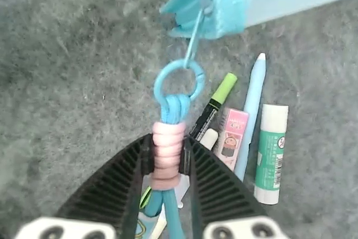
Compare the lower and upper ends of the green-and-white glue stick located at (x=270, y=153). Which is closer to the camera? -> upper
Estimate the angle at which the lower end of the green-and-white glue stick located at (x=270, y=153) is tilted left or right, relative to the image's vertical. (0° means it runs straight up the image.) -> 6° left
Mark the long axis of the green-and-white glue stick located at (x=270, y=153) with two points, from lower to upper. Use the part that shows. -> (x=265, y=204) and (x=275, y=105)
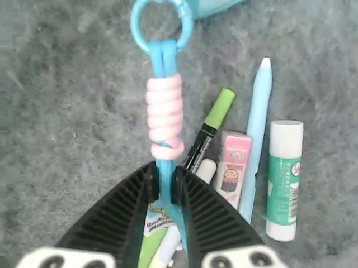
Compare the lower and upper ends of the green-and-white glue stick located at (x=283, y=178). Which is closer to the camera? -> upper
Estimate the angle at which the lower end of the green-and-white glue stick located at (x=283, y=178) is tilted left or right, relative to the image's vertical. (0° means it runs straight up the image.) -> 3° left
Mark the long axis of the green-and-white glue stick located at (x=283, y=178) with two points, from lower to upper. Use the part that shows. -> (x=279, y=241) and (x=286, y=120)
